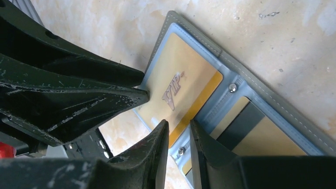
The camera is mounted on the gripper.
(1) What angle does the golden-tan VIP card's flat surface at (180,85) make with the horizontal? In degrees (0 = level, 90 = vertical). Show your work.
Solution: Normal (right, down, forward): x=-0.67, y=0.10, z=-0.74
Up: x=-0.69, y=0.09, z=-0.72
Result: 2 deg.
